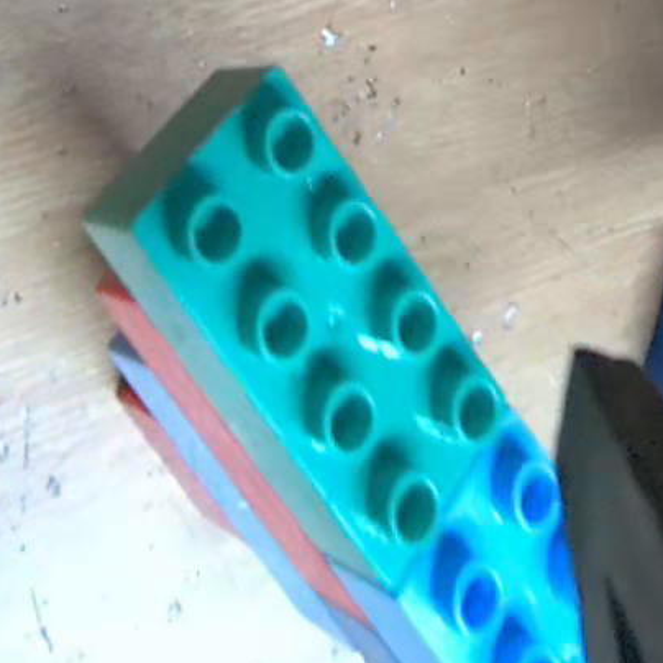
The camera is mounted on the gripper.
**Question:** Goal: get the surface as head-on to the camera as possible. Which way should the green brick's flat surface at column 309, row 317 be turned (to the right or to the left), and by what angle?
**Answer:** turn it left by 27°

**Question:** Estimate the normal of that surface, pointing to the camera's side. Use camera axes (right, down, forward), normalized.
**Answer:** (0.47, 0.11, -0.88)

